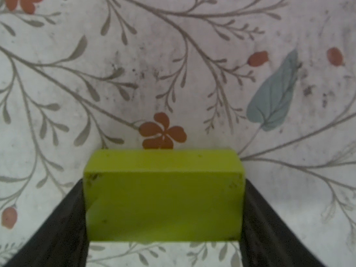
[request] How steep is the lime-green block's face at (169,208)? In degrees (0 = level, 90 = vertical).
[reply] 1°
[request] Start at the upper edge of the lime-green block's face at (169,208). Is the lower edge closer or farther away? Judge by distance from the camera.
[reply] farther away
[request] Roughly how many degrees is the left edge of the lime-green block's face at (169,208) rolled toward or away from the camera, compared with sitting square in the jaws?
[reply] 0°
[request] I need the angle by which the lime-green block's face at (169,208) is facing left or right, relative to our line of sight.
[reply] right by 2°
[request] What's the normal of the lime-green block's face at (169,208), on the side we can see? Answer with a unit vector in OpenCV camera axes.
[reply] (0.06, 0.42, -0.90)
